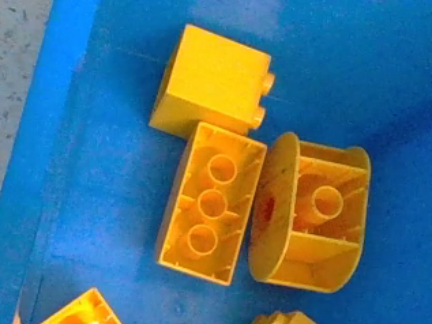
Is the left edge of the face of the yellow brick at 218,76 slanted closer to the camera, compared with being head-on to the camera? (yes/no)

yes

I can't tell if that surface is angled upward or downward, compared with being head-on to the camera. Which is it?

upward

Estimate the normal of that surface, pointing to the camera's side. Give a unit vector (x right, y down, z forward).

(0.31, -0.29, -0.90)

